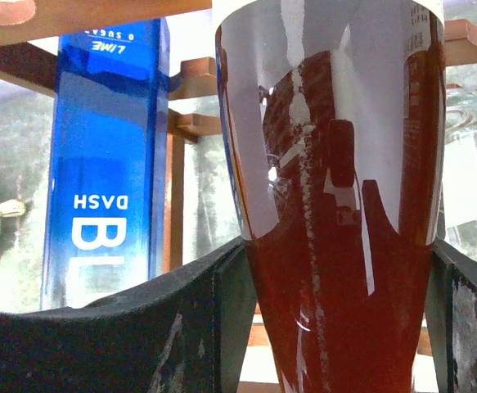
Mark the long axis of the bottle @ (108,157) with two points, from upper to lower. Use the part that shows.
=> (117,4) and (100,305)
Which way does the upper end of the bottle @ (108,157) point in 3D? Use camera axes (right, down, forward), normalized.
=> [0.02, -1.00, 0.10]
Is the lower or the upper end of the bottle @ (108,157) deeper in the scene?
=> upper
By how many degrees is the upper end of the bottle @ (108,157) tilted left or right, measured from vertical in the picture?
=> 3° right
